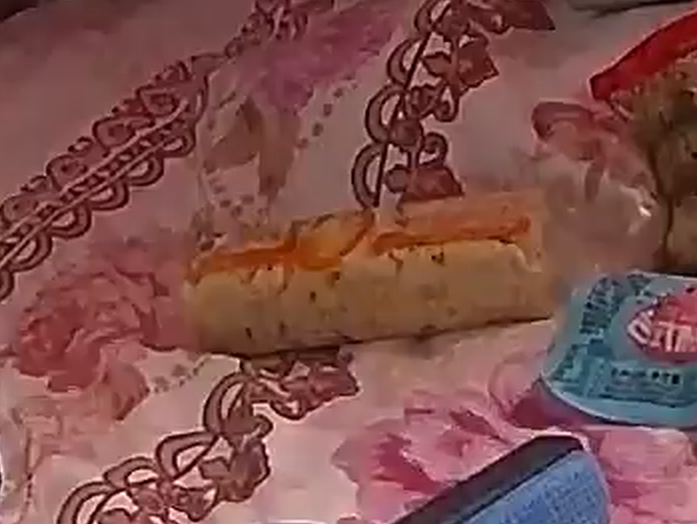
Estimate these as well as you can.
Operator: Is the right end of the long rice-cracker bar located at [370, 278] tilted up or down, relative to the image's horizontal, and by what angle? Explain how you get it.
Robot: Ends: right [562, 246]; left [179, 310]
Result: up by 9 degrees
